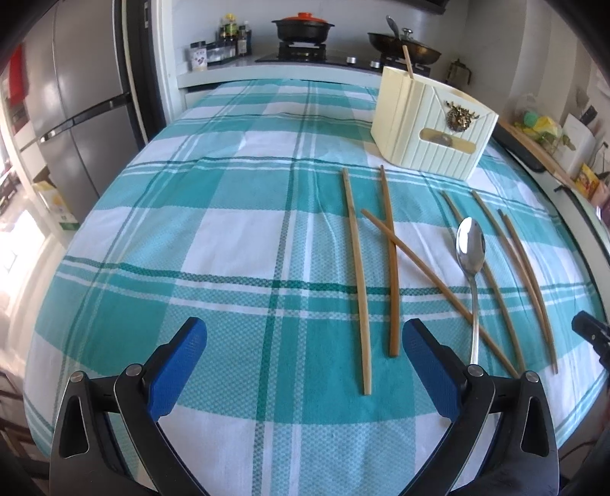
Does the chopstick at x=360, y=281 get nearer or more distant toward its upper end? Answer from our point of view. More distant.
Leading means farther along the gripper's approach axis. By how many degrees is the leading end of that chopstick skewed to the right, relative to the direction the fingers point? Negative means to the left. 3
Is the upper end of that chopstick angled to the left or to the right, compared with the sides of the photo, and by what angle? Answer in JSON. {"direction": "left", "degrees": 6}
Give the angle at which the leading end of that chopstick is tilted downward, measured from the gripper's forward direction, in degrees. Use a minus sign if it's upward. -36
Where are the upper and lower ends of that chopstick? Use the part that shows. x=344, y=168 and x=367, y=395
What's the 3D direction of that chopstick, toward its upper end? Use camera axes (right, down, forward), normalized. (0.04, -0.77, 0.64)
